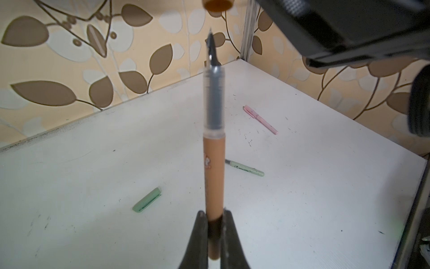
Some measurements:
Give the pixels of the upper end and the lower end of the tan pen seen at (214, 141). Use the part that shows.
(213, 30) and (214, 259)
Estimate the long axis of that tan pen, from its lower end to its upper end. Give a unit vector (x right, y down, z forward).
[0.00, -0.96, -0.27]
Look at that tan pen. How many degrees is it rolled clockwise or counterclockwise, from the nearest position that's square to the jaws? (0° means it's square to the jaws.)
0°
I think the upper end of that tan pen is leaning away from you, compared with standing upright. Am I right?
Yes
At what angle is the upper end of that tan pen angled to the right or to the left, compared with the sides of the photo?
0°
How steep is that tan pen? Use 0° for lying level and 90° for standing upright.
57°
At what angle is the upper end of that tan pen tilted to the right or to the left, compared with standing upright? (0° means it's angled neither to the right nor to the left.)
2° to the left
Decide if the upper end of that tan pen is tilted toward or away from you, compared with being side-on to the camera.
Toward me
